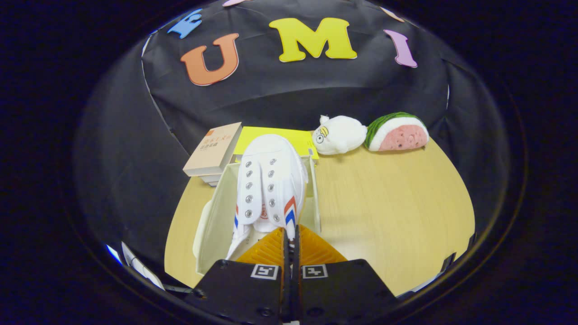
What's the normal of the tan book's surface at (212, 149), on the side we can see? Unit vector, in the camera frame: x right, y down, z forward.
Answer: x=-0.12, y=-0.68, z=-0.72
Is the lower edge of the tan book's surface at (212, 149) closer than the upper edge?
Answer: Yes.
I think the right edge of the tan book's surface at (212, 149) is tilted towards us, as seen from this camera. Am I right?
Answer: Yes.
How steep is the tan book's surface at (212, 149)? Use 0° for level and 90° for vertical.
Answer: 5°.
